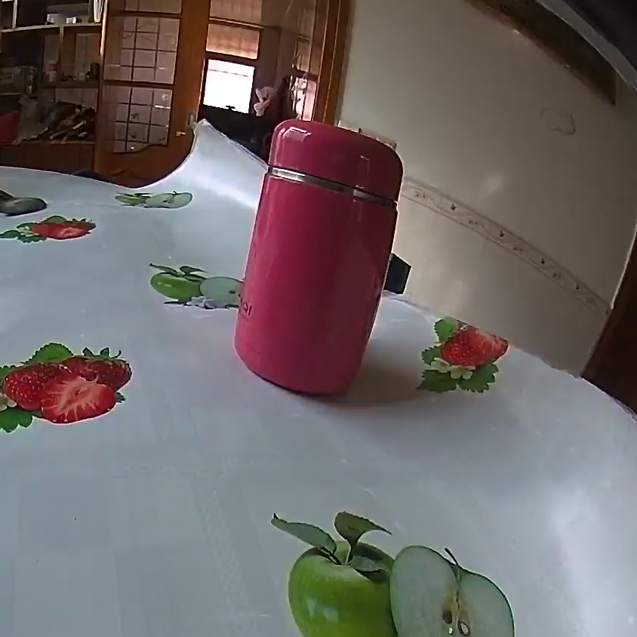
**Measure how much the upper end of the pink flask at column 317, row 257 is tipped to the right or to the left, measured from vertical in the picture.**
Right by 12°.

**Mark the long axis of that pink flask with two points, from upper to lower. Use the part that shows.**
column 338, row 127 and column 285, row 387

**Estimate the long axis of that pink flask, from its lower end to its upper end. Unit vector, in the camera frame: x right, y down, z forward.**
x=0.27, y=-0.93, z=-0.23

